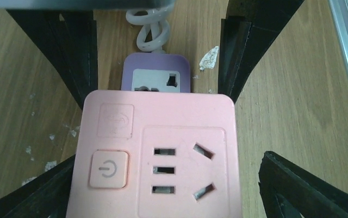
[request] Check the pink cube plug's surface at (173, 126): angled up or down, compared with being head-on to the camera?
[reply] Up.
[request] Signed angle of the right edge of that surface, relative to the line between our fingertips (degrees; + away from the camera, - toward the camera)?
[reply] 4
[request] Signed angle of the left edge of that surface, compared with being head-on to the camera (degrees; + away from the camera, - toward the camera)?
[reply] -4
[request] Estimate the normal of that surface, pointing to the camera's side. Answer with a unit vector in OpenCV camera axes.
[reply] (0.06, -0.26, -0.96)
